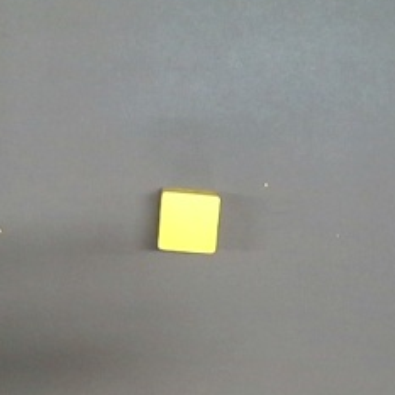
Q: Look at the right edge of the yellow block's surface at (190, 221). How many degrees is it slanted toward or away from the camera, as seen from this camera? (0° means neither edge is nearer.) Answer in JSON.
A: {"direction": "away", "degrees": 1}
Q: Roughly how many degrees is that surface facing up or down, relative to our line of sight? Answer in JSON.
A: {"direction": "down", "degrees": 5}
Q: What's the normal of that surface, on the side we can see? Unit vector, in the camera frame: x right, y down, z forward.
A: (0.02, 0.06, -1.00)
